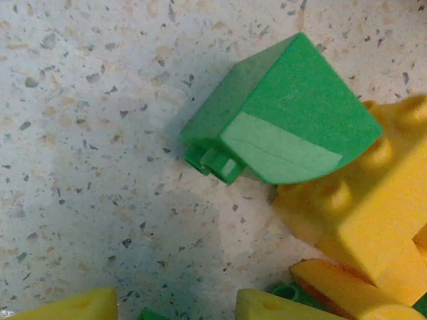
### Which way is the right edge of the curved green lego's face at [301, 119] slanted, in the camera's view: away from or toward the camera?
Away.

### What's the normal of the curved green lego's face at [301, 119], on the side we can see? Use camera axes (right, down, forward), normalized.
[0.34, 0.08, -0.94]

